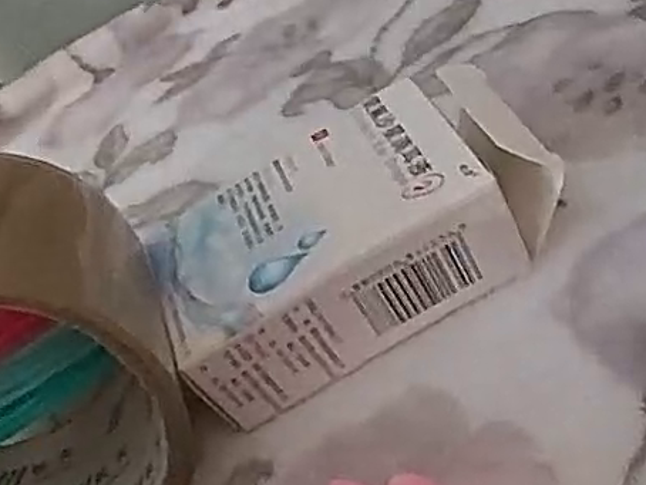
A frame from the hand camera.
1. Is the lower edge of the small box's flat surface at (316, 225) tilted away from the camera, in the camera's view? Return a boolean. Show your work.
Normal (right, down, forward): [-0.43, -0.62, -0.65]
Result: False
